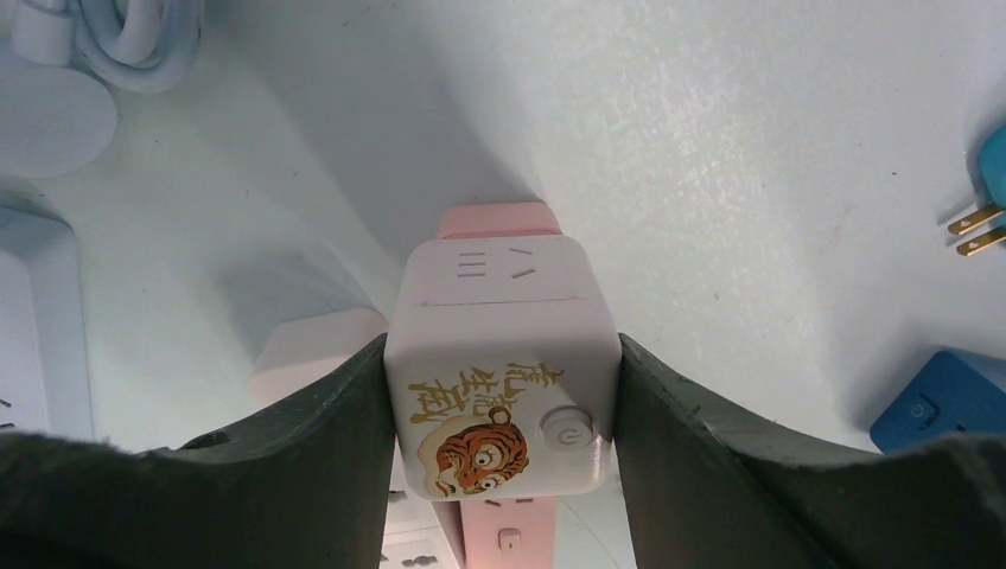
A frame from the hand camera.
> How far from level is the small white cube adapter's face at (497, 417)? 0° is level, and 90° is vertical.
4°
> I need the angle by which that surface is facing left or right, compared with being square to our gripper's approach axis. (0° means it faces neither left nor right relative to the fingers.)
2° right
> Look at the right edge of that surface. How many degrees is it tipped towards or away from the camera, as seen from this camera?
2° away from the camera
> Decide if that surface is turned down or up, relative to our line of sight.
down
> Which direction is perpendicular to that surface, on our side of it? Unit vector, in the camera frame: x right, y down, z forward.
(0.03, 0.44, -0.90)
